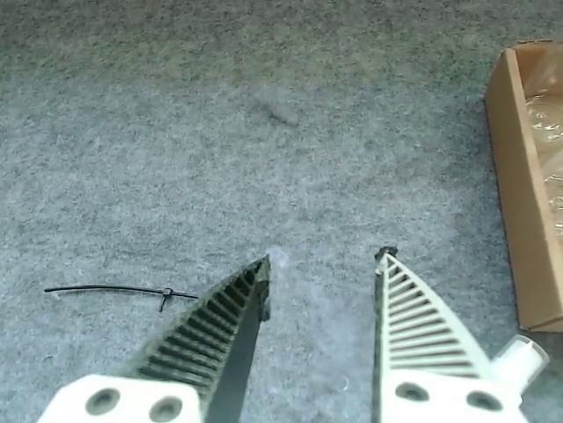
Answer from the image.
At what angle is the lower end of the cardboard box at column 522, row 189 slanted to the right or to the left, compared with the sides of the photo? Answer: 11 deg right
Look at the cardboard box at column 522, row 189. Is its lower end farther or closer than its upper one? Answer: closer
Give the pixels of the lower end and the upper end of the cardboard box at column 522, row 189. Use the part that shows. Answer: column 550, row 331 and column 494, row 51
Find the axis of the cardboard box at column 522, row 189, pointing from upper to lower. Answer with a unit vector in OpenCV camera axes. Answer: x=-0.09, y=0.89, z=-0.45
